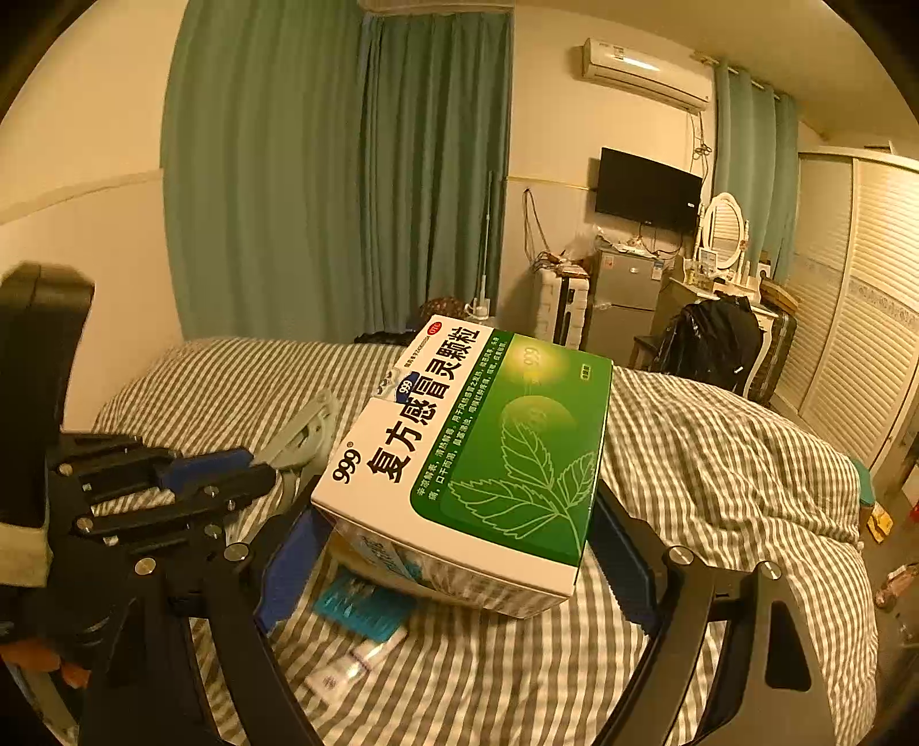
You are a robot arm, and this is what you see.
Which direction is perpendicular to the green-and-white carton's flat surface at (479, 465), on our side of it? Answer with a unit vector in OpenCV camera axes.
x=-0.03, y=-0.66, z=-0.75
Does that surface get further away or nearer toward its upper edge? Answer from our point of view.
Further away.
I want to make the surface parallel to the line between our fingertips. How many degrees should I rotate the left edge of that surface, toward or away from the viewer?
Turn it toward the viewer by 2 degrees.
